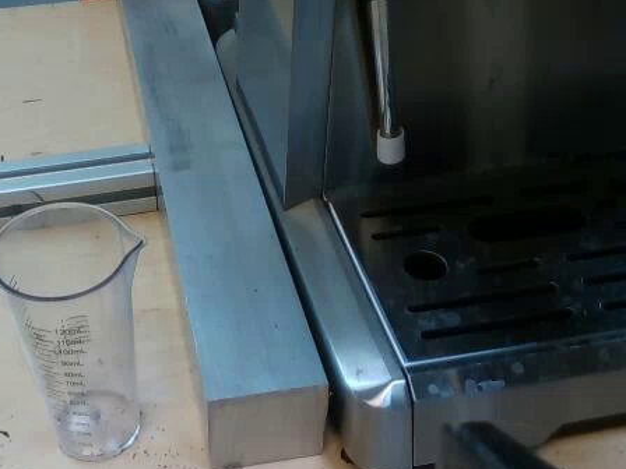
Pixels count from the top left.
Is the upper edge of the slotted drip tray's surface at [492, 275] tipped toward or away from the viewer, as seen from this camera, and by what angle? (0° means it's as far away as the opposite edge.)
Away by 46°.
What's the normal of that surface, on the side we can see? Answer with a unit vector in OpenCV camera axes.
(0.06, -0.74, -0.67)
